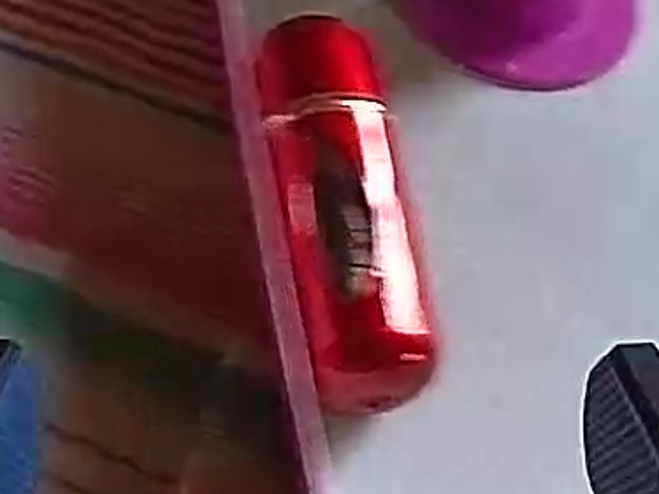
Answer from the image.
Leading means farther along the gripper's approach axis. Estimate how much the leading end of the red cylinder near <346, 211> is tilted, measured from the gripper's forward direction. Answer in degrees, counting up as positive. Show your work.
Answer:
Ends: upper <314, 12>; lower <377, 410>
Axis, lower to upper (right, down, forward): (-0.13, -0.89, 0.43)
Fingers: (-0.03, -0.41, 0.91)
Result: 40
